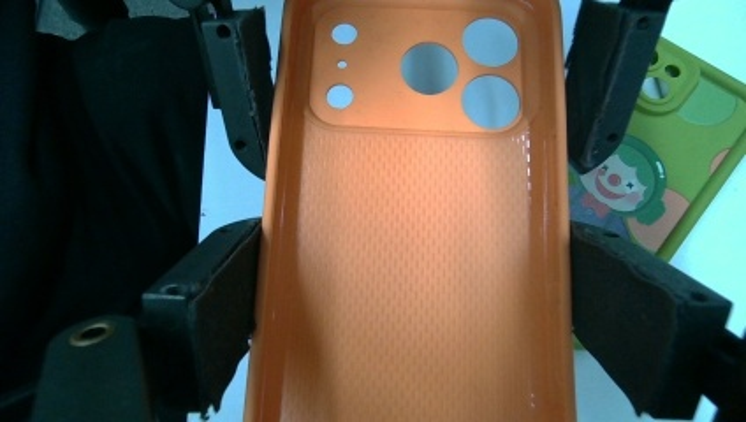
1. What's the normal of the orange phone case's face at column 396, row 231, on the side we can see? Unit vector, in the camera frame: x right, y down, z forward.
[-0.01, -0.22, -0.98]
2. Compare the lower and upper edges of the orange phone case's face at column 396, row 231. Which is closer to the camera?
the lower edge
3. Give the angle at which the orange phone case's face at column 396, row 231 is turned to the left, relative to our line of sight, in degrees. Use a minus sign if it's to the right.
-3
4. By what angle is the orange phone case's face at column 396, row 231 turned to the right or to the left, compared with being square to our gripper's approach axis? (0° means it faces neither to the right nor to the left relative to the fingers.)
1° to the left
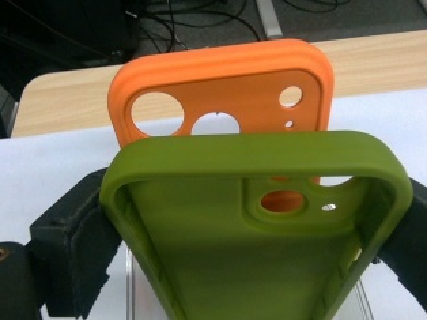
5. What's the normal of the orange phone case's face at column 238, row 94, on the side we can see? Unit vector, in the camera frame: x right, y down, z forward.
[0.04, 0.60, -0.80]
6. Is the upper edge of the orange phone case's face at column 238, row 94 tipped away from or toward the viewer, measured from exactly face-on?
toward the viewer
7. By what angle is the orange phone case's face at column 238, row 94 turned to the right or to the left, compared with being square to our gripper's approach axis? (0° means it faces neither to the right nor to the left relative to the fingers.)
3° to the right
